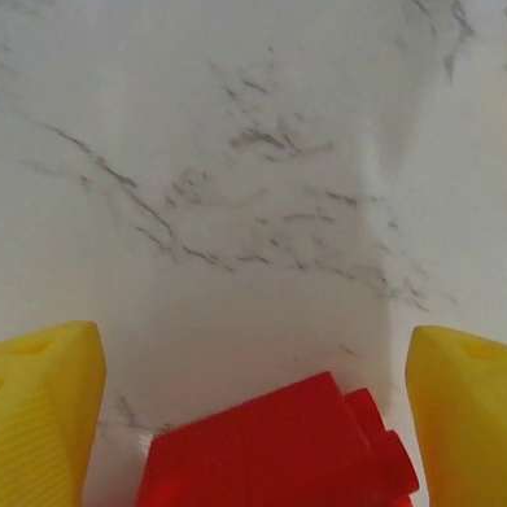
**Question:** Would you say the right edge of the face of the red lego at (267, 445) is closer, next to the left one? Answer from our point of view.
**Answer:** Yes.

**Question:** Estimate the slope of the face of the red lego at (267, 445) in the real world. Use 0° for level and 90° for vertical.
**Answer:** 88°.

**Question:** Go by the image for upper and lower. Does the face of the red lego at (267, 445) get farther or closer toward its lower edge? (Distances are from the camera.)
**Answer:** Closer.

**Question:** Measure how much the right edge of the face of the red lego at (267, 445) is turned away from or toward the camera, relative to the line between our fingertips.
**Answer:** 19° toward.

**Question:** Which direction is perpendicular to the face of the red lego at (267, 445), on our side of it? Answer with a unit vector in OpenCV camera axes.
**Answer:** (-0.32, -0.92, -0.21)

